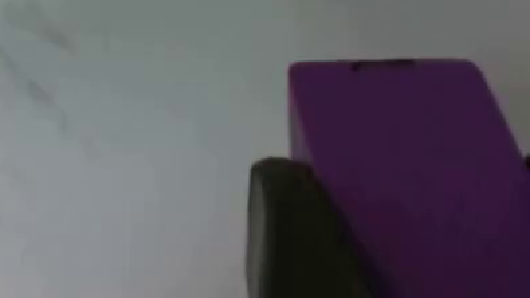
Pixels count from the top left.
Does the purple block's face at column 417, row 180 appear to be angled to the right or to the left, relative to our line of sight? to the right
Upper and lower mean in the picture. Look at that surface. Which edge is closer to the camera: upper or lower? the lower edge
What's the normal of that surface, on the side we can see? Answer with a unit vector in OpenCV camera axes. (0.13, -0.62, -0.78)
